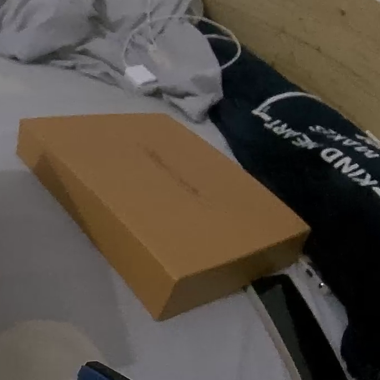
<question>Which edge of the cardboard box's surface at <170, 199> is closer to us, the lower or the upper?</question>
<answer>lower</answer>
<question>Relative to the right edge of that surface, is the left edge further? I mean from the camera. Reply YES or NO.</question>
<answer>NO</answer>
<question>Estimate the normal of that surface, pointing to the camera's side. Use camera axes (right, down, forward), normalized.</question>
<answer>[0.32, -0.83, -0.45]</answer>
